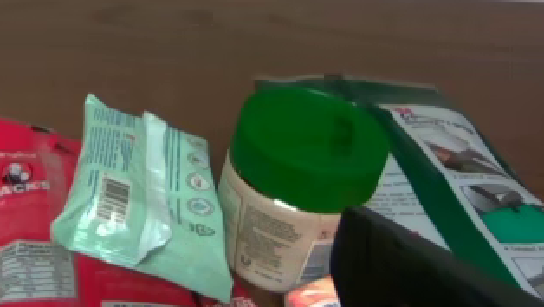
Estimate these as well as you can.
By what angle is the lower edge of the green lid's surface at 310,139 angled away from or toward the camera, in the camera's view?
48° toward the camera

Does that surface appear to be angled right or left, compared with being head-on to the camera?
right

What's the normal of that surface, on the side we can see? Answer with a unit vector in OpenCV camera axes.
x=0.18, y=-0.71, z=-0.69

